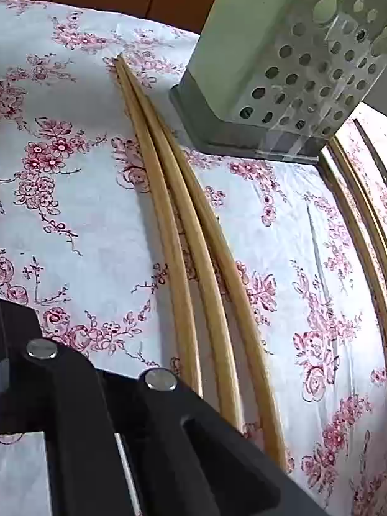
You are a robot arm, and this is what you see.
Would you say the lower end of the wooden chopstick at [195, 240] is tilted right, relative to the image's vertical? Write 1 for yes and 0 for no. 1
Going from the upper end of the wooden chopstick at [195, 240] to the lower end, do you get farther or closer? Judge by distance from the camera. Closer
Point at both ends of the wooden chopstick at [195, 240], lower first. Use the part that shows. [233, 433] and [121, 55]
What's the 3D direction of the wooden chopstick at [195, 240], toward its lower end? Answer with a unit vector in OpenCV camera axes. [0.28, 0.89, -0.37]
